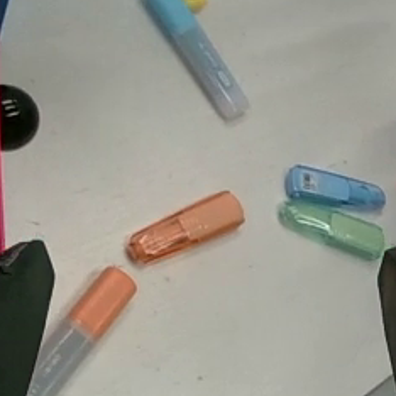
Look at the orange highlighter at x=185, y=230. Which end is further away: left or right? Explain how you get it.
Ends: left x=129, y=256; right x=240, y=204
Axis, right to left (right, down, forward): (-0.81, 0.36, -0.45)
Result: The right end

